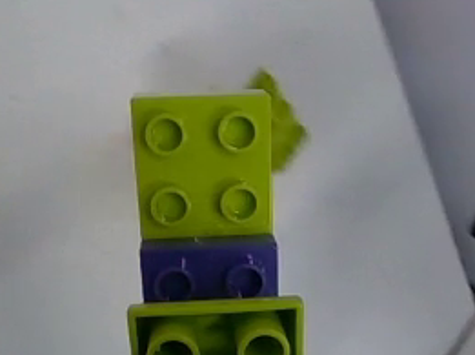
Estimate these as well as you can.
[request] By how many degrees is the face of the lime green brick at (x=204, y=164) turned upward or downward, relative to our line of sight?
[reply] Down by 4 degrees.
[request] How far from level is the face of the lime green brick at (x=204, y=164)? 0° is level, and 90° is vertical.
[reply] 44 degrees.
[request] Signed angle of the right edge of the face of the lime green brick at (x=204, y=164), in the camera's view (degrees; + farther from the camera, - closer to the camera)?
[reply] 2
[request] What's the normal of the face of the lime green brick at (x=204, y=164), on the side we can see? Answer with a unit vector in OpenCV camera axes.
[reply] [0.08, 0.09, -0.99]
